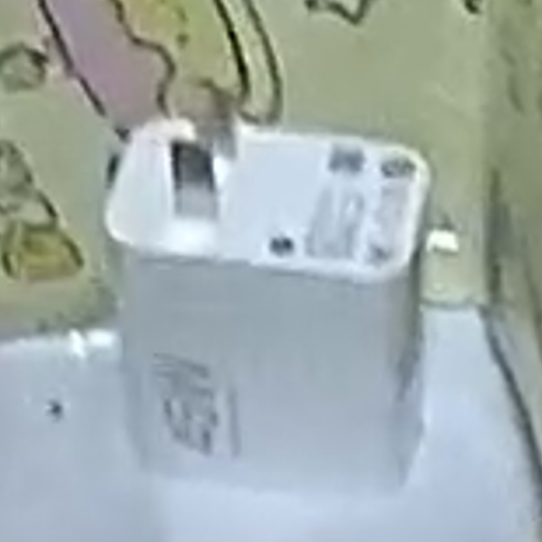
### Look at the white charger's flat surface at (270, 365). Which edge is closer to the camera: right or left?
The right edge

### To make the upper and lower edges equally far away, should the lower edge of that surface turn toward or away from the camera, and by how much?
Turn it 51° toward the camera

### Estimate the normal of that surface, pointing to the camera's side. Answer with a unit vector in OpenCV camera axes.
x=-0.17, y=0.74, z=-0.65

